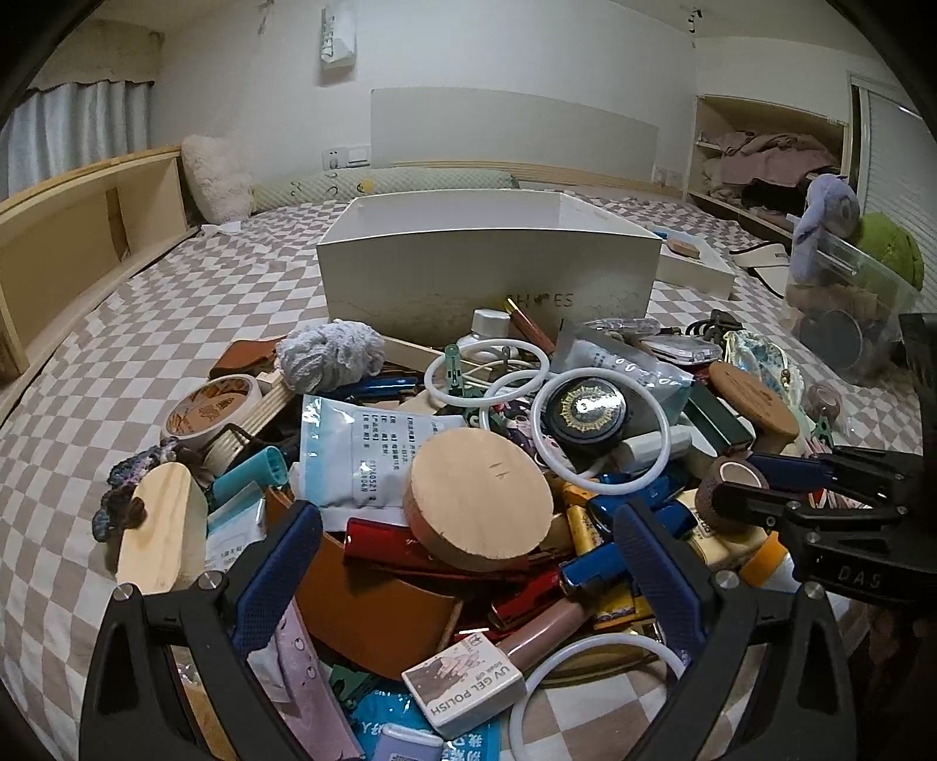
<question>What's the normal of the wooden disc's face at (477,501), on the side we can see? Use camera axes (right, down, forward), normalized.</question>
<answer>[0.34, -0.73, -0.60]</answer>
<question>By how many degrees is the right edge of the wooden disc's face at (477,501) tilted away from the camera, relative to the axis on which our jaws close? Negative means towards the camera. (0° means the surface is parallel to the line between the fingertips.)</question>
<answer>19</answer>
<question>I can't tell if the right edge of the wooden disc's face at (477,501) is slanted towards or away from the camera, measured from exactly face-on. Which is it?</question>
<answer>Away</answer>
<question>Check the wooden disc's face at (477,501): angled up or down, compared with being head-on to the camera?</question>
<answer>Up</answer>
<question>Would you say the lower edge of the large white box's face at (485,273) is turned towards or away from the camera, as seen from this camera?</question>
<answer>Away</answer>
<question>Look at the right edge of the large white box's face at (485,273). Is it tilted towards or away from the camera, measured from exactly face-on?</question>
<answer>Away</answer>
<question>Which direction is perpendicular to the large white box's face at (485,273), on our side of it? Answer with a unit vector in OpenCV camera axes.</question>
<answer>[0.17, 0.56, -0.81]</answer>
